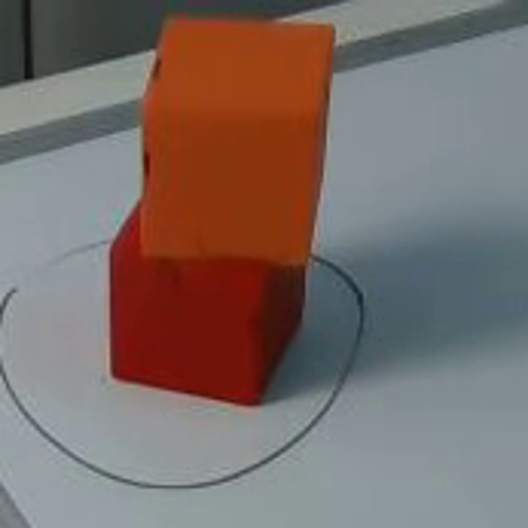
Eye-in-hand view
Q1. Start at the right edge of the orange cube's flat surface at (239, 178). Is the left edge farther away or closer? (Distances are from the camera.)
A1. farther away

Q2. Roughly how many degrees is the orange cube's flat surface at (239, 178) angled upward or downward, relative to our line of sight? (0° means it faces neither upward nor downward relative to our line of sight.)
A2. 30 degrees down

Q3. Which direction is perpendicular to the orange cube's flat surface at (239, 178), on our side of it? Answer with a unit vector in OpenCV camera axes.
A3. (-0.16, 0.53, -0.83)

